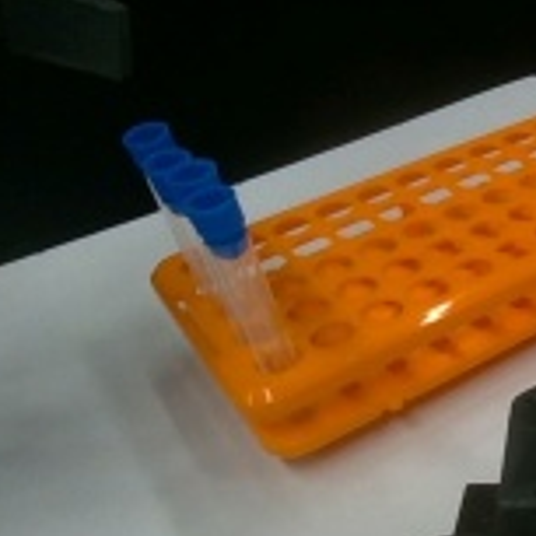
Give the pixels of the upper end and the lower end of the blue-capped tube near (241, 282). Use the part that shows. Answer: (202, 187) and (278, 370)
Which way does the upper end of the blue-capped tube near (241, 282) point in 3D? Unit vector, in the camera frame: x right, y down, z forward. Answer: [-0.26, -0.77, -0.58]
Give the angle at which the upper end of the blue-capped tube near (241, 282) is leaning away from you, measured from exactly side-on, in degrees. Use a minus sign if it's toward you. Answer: -37
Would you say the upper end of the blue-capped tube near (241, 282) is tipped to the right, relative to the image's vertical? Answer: no
